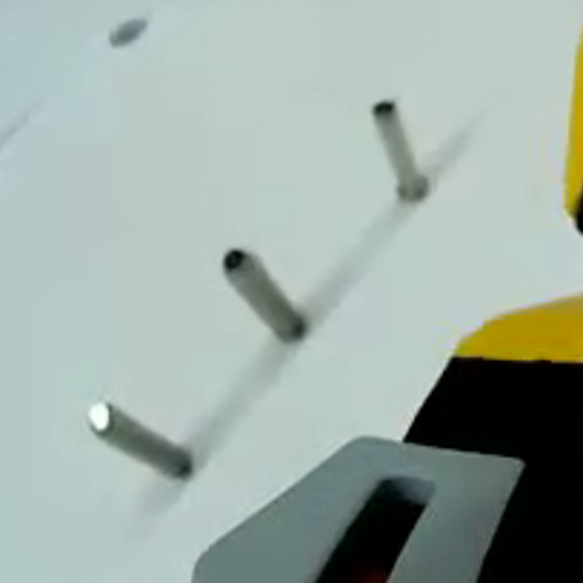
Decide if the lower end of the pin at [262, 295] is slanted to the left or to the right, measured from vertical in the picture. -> right
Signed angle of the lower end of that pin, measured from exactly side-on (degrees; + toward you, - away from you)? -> -52
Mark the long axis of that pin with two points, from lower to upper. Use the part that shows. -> [299, 338] and [228, 251]
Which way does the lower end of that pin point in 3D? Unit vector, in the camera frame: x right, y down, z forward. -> [0.37, 0.49, 0.79]
